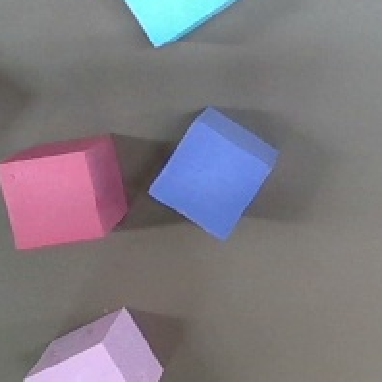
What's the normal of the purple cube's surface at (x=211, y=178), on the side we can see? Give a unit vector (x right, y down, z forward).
(-0.20, 0.26, -0.94)

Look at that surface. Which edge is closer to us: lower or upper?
Upper

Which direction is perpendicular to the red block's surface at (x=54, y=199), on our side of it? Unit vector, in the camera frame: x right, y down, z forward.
(-0.21, 0.25, -0.94)

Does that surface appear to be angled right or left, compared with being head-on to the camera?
Left

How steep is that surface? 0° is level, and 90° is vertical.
1 deg

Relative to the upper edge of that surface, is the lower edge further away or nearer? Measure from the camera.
Further away

